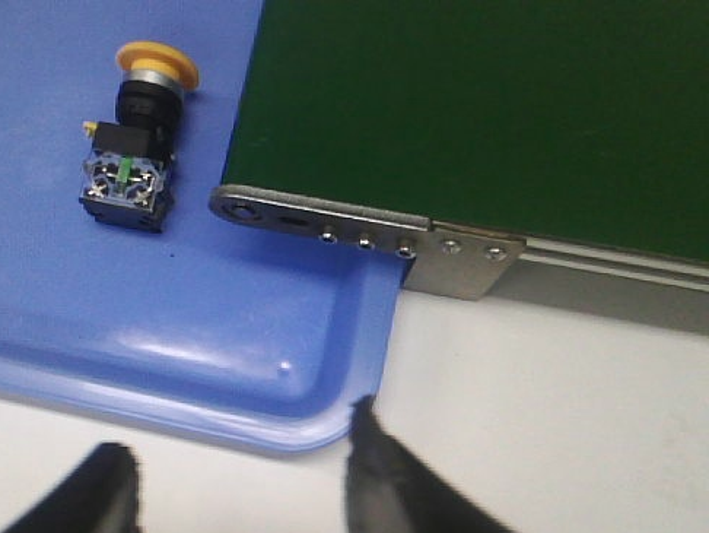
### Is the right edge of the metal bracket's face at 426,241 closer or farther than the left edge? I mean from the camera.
closer

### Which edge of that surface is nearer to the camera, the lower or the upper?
upper

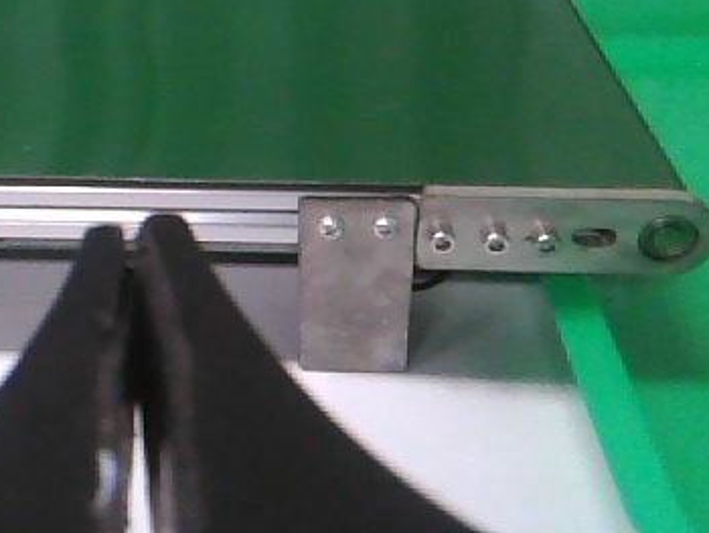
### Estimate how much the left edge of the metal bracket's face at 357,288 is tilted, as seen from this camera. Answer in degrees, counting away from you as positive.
-5

